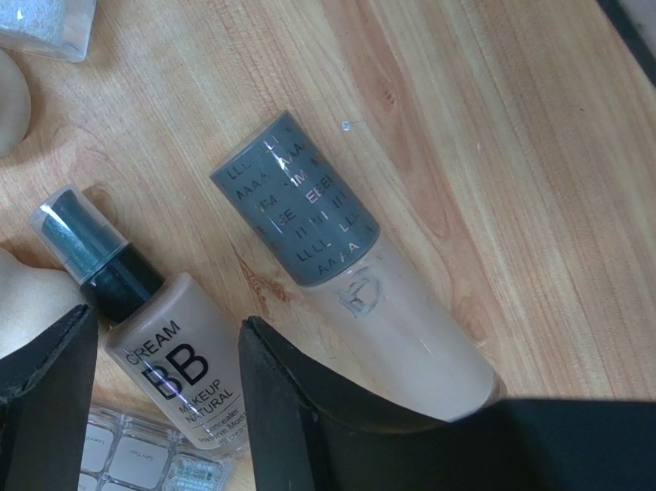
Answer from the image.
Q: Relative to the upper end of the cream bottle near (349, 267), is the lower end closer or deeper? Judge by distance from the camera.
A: deeper
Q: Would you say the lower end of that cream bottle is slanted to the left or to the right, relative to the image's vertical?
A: right
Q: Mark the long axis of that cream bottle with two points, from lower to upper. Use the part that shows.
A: (465, 417) and (248, 137)
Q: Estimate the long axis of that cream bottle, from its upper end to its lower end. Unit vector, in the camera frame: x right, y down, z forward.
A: (0.56, 0.75, 0.34)
